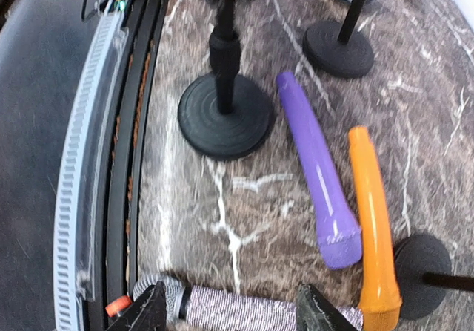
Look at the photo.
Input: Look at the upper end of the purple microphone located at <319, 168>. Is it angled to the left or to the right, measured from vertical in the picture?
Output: Left.
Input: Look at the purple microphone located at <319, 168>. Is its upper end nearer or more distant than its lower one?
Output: More distant.
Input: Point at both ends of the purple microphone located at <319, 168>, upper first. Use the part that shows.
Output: <282, 73> and <348, 266>
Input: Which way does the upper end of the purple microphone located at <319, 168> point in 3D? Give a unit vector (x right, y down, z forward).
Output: [-0.22, -0.90, 0.37]
